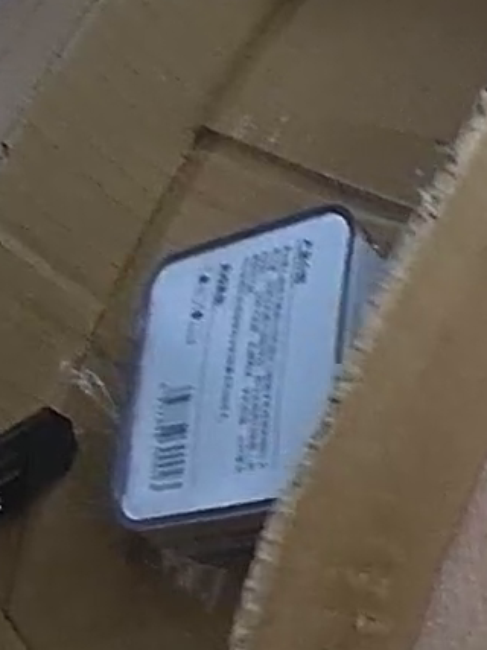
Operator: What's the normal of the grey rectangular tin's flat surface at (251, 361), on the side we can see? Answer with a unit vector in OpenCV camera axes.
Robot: x=-0.62, y=-0.45, z=-0.64
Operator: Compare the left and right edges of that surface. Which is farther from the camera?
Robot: left
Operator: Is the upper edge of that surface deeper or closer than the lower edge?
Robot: deeper
